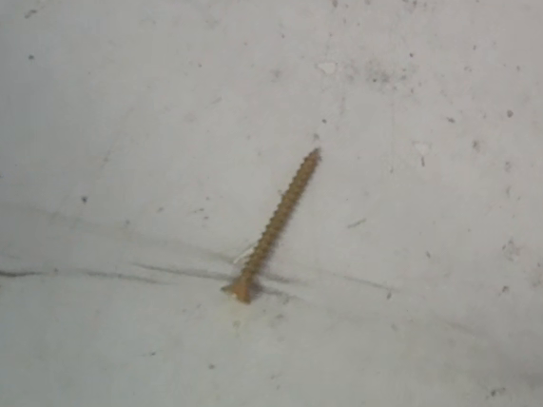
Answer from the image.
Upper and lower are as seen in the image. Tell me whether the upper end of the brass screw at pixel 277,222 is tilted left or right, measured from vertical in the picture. Right.
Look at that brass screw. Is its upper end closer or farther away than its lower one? Farther away.
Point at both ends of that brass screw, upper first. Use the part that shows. 318,149 and 234,299
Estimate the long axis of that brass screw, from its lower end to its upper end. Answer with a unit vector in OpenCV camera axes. [0.49, -0.85, 0.17]
